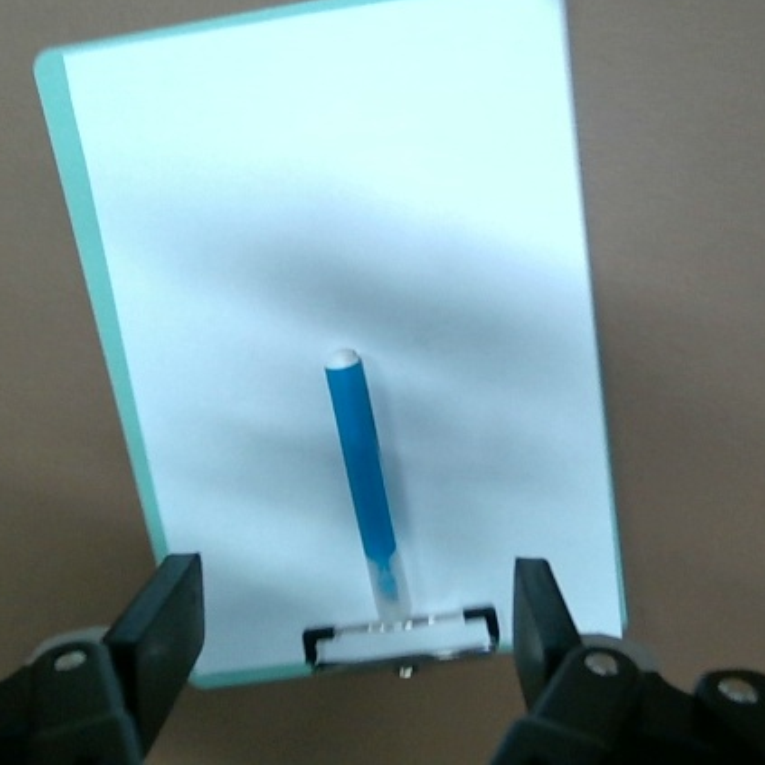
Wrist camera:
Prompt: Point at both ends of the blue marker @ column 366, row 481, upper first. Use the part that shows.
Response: column 339, row 350 and column 396, row 621

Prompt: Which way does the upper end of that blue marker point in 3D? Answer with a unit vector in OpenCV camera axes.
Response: [-0.18, -0.93, -0.32]

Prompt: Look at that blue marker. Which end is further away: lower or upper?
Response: Lower

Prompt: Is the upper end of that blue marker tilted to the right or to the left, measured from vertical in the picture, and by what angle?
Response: Left by 12 degrees

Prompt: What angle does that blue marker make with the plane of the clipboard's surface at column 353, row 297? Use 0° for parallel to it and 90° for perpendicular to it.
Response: 5 degrees

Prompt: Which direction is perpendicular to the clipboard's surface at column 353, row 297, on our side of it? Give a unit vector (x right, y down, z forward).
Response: [-0.07, 0.25, -0.97]

